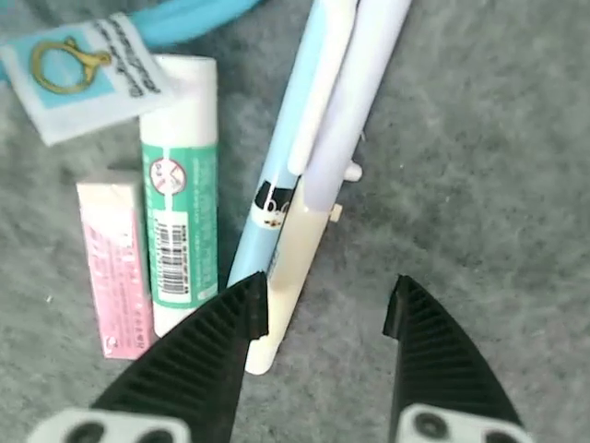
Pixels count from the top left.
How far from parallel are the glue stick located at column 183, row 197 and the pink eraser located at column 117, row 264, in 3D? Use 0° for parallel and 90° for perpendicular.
5°.
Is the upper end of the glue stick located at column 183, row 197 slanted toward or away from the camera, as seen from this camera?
Toward.
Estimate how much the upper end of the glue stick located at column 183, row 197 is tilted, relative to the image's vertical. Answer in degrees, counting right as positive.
1
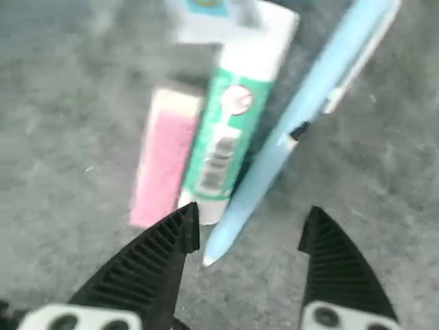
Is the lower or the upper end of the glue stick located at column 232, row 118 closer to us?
The upper end.
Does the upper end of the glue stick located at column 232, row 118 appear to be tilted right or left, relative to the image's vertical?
Right.
